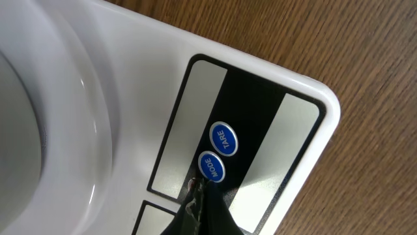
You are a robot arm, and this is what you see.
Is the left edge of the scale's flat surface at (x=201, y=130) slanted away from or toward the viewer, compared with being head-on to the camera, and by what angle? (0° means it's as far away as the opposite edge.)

Away by 13 degrees

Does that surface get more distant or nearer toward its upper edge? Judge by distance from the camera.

Nearer

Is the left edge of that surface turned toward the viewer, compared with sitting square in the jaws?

No

